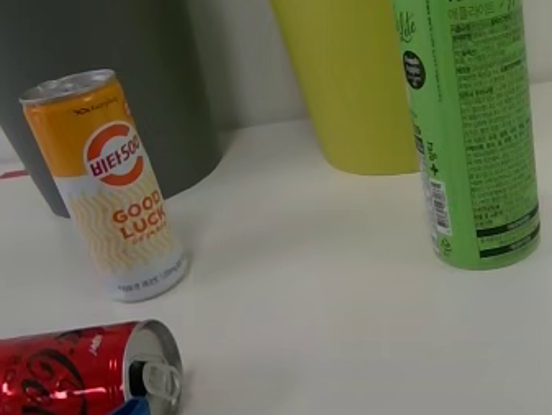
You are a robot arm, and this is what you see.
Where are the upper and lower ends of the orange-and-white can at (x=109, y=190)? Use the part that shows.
(x=61, y=78) and (x=154, y=296)
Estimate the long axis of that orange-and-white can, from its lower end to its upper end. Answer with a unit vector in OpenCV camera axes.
[-0.26, -0.88, -0.40]
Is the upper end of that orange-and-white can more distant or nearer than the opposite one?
nearer
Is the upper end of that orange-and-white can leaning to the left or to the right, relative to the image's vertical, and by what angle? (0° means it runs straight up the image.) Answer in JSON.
{"direction": "left", "degrees": 23}
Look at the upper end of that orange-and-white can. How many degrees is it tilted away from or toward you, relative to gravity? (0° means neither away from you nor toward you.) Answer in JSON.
{"direction": "away", "degrees": 1}
